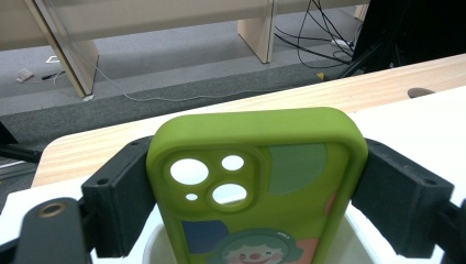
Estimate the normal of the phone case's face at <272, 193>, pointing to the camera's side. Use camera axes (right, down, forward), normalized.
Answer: x=0.07, y=0.58, z=-0.81
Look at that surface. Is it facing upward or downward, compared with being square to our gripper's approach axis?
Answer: Downward.
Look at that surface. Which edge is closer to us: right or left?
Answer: The left edge.
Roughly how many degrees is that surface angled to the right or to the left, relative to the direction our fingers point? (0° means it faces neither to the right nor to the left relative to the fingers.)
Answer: To the right by 4°.
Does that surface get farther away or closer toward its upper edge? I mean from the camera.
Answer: Closer.
